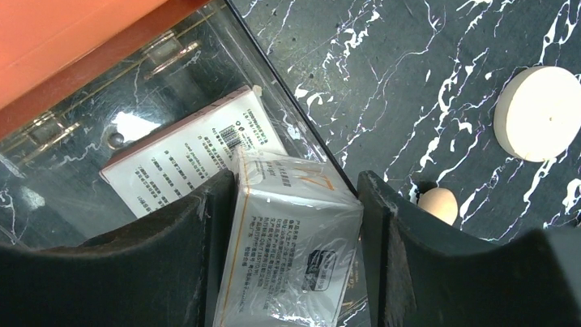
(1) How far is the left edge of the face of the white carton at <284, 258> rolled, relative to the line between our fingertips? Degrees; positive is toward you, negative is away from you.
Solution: 11
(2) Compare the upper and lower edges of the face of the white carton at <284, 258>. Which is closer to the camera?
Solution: Upper.
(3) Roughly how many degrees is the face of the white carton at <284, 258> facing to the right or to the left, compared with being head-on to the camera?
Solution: 9° right.
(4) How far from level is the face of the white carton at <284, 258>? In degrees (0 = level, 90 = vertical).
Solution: 3°.
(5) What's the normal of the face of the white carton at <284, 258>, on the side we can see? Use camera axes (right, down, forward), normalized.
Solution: (0.15, 0.28, -0.95)
